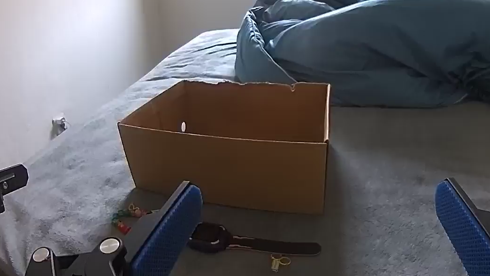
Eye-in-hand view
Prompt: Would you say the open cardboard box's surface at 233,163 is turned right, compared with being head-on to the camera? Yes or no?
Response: No.

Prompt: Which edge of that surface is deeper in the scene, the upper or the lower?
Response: Lower.

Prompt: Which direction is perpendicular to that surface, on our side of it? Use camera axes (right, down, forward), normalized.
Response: [-0.29, 0.48, -0.82]

